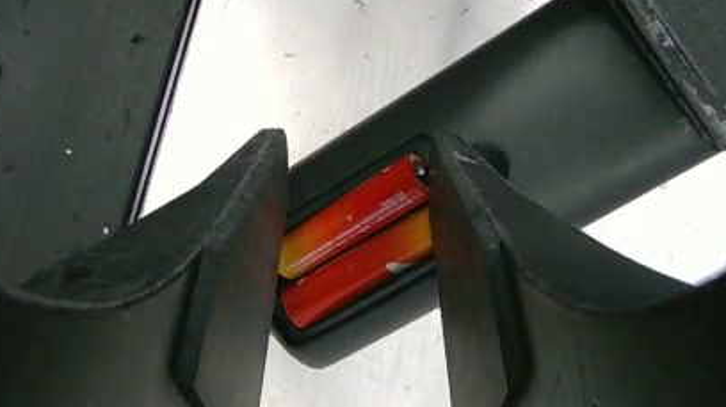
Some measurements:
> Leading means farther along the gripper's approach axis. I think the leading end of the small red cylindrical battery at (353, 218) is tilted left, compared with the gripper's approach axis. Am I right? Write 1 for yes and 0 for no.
0
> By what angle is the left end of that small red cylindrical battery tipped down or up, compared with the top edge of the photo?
down by 32°
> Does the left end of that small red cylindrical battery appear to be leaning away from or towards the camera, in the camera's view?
away
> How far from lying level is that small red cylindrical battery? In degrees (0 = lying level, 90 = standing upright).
27°
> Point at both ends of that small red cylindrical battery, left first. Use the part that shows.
(275, 266) and (429, 171)
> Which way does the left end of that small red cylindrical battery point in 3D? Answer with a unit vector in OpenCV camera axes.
[-0.81, 0.49, 0.32]
